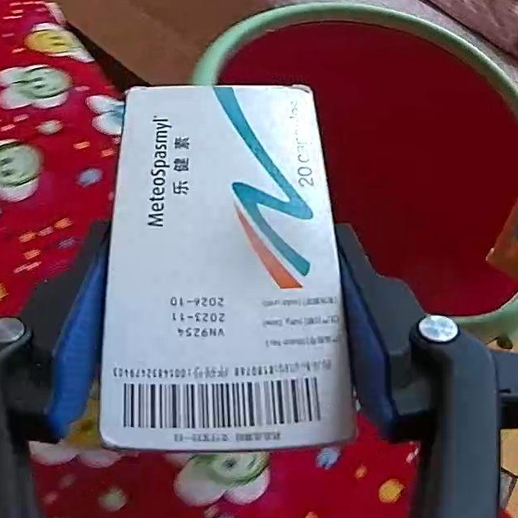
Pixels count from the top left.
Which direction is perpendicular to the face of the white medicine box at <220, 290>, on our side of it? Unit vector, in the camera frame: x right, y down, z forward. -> x=0.09, y=-0.36, z=-0.93
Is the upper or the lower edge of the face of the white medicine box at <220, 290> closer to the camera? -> Lower
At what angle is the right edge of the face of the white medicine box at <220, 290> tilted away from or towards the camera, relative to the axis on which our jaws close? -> Away by 1°
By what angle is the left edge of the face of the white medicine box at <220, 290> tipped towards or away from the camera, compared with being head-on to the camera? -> Towards by 2°
